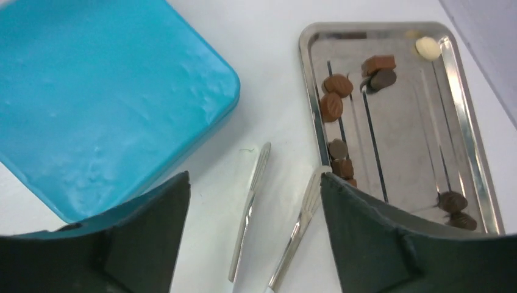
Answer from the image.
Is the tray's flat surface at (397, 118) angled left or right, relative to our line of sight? right
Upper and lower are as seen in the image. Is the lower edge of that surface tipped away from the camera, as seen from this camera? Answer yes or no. no
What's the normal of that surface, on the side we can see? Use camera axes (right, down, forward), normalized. (0.23, -0.14, -0.96)
